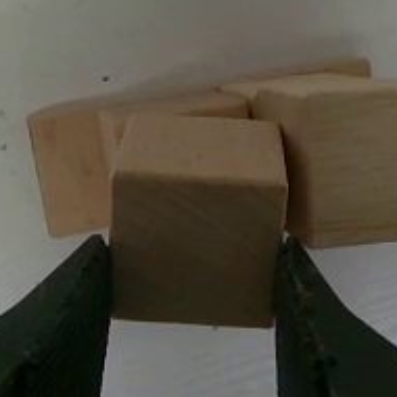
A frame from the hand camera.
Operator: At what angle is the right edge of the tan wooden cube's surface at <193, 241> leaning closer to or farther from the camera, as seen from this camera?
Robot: 2° closer to the camera
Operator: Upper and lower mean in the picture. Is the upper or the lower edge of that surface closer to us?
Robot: The upper edge
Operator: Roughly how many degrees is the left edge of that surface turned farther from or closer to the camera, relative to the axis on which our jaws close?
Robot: 1° closer to the camera
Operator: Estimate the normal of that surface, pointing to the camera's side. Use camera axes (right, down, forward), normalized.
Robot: x=-0.02, y=0.43, z=-0.90
